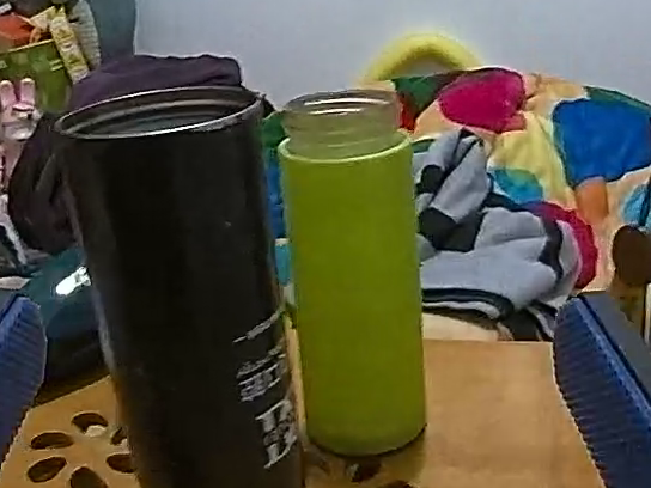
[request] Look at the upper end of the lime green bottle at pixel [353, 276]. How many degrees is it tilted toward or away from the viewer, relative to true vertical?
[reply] Away from the viewer by 1°
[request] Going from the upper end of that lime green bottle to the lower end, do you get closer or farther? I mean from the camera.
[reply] Farther
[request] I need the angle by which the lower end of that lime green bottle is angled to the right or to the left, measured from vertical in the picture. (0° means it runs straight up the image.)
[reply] To the right by 5°
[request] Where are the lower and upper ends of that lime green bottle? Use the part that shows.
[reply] [368, 459] and [336, 91]
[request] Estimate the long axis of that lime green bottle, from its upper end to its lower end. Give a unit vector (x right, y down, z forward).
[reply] [0.09, 0.92, 0.38]
